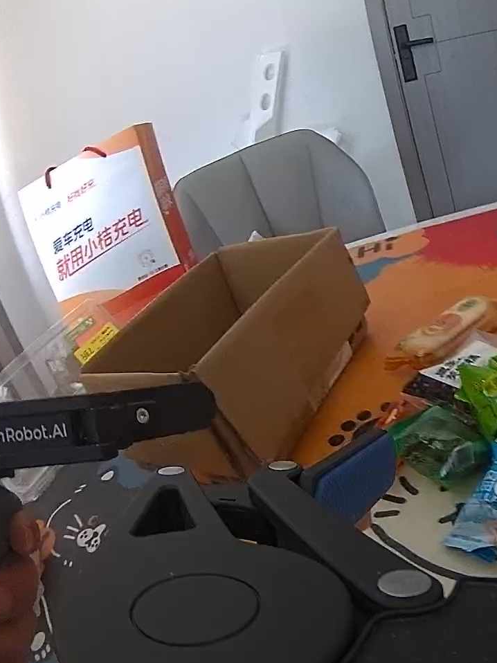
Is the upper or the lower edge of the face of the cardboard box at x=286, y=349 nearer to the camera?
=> lower
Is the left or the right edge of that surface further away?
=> right
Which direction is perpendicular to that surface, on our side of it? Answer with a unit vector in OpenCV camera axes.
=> x=0.71, y=-0.19, z=-0.68
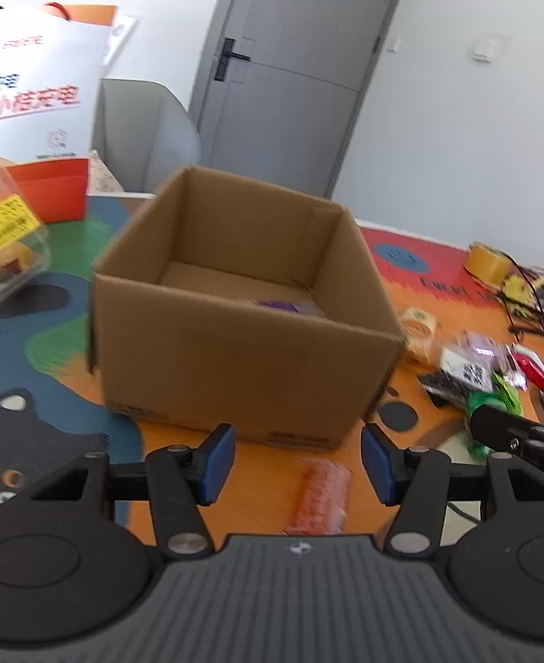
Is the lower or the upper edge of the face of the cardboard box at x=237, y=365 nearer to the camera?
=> upper
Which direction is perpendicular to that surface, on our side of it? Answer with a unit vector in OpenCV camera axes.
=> x=0.00, y=0.59, z=-0.81
